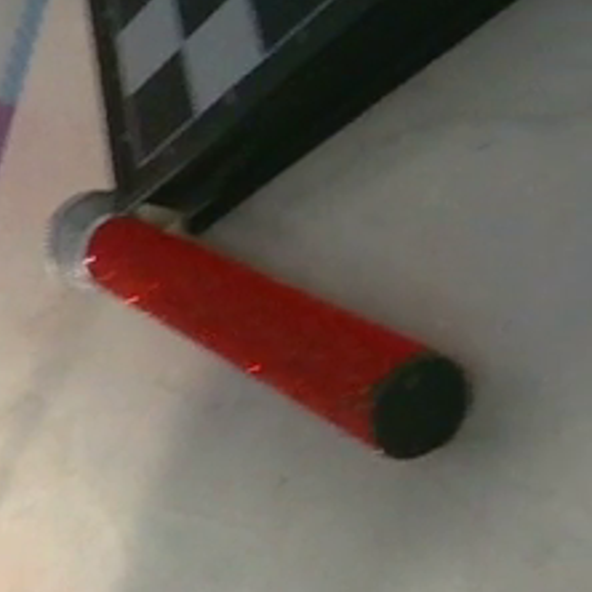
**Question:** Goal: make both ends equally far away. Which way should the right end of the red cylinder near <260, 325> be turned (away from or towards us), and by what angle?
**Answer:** Turn it 48 degrees away from us

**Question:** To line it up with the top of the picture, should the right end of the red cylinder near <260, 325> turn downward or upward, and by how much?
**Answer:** Turn it 28 degrees up

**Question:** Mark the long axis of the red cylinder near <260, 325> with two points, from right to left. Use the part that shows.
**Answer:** <456, 428> and <88, 236>

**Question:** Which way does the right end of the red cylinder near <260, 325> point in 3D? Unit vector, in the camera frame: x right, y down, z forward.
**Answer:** [0.62, 0.32, -0.71]

